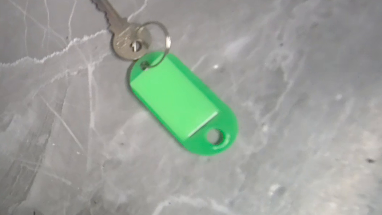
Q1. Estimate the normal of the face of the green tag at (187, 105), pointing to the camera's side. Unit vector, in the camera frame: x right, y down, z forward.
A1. [0.23, -0.14, -0.96]

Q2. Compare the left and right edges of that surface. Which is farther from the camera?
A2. right

